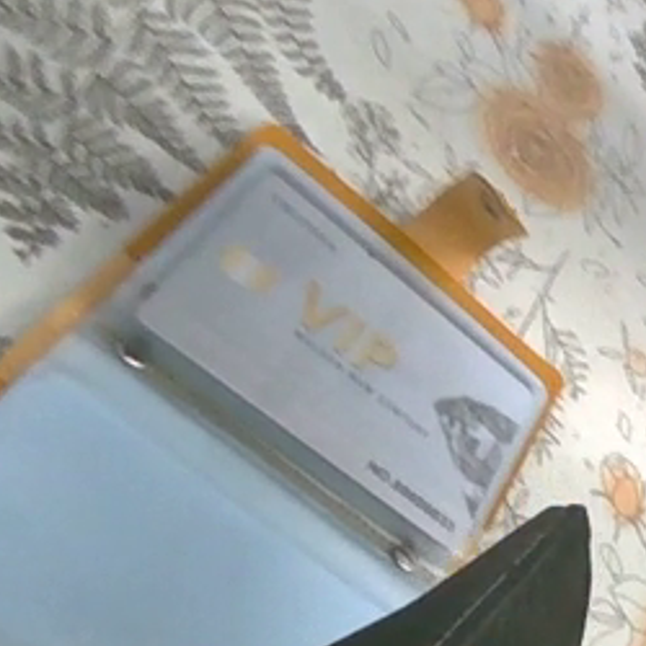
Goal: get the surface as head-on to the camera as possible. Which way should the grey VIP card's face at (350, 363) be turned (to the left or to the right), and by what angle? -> Turn it to the left by 30 degrees.
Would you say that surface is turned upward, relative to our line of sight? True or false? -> True.
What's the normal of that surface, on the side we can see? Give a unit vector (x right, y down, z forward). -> [0.45, -0.42, -0.79]
